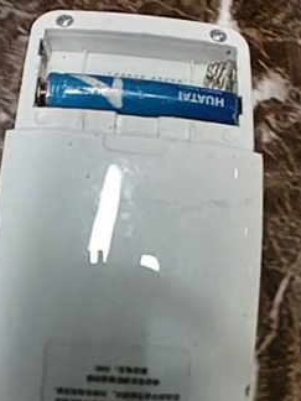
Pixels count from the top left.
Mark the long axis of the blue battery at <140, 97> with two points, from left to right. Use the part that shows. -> <40, 90> and <241, 112>
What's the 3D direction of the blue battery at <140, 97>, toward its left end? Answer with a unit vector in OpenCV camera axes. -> x=-0.99, y=-0.11, z=-0.07
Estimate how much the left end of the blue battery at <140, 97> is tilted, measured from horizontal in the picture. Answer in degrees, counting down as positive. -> -6
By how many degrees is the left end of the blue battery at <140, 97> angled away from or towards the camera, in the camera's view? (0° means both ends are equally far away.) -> 2 degrees towards the camera.
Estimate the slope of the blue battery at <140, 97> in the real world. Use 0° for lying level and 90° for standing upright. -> 26 degrees.
